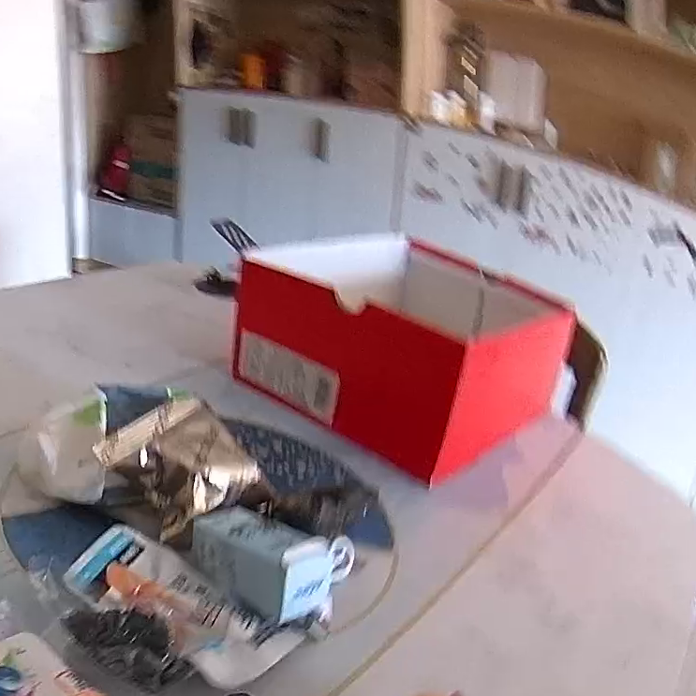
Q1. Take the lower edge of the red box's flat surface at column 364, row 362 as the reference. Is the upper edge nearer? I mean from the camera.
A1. Yes

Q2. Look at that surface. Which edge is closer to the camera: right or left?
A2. The right edge

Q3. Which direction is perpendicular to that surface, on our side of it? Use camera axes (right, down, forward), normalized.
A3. x=-0.56, y=0.16, z=-0.81

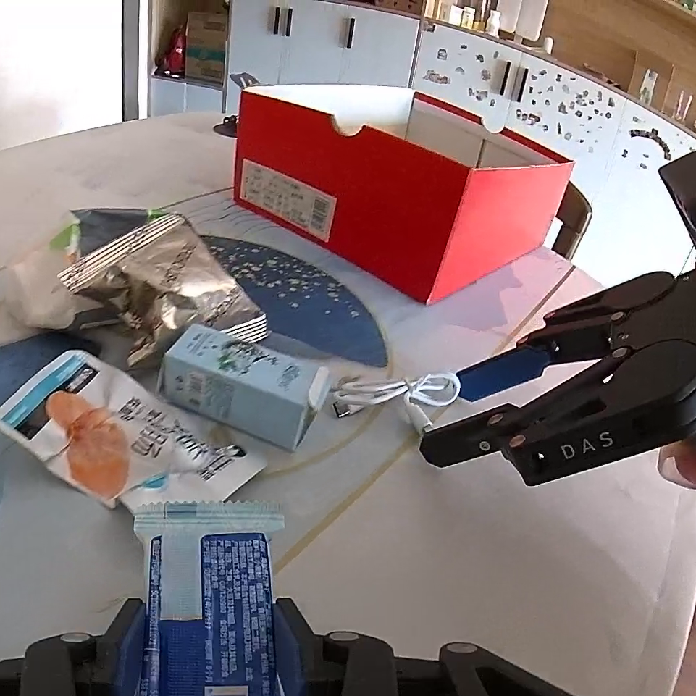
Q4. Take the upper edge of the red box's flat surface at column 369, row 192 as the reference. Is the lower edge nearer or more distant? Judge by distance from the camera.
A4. More distant

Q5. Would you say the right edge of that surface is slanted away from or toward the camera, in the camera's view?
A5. Toward the camera

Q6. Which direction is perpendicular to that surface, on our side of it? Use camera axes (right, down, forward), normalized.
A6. x=-0.61, y=0.34, z=-0.72

